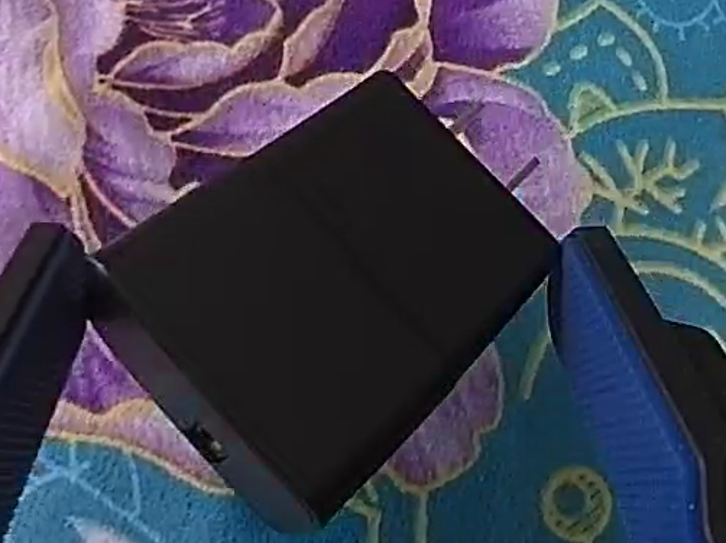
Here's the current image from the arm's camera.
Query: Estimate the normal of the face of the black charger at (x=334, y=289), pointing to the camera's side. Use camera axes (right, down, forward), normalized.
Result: x=0.29, y=-0.36, z=-0.89
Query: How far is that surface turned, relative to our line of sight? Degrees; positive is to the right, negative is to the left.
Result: 17
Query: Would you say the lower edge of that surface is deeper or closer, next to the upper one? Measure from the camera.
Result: closer
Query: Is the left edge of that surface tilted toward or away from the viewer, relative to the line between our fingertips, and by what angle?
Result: toward by 13°
